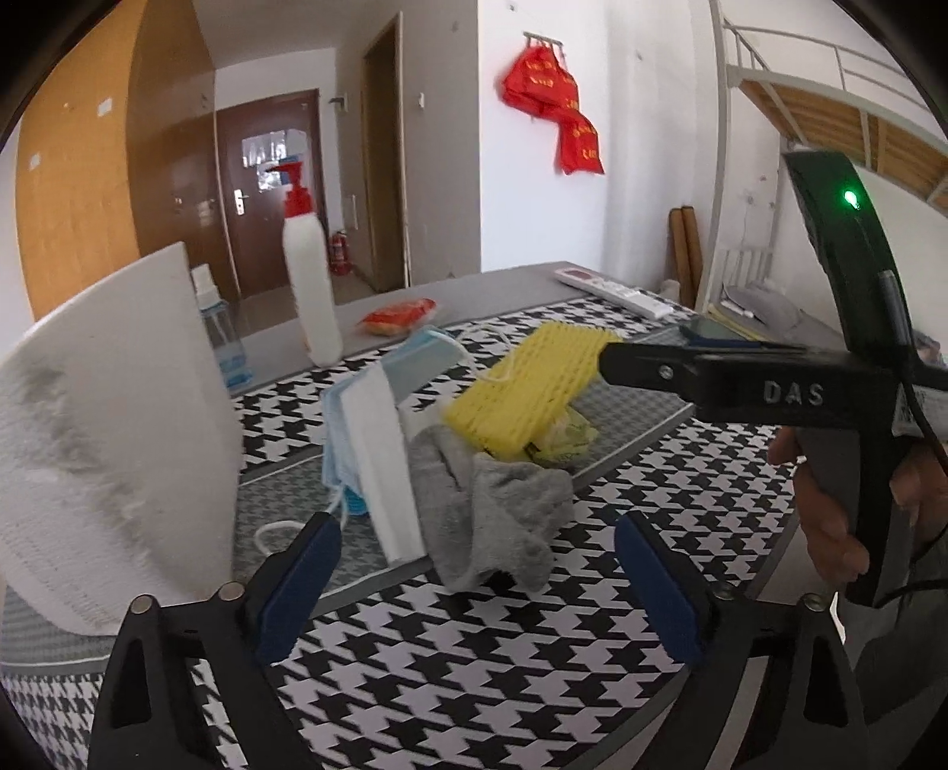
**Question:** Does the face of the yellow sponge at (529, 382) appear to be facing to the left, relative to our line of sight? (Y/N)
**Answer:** Y

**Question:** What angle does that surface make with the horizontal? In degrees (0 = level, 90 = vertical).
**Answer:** 18°

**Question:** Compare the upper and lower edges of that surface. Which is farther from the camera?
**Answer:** The upper edge

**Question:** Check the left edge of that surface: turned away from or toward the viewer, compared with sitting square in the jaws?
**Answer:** Away from the viewer

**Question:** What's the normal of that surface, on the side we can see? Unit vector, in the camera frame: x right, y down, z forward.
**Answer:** x=-0.33, y=-0.76, z=-0.57

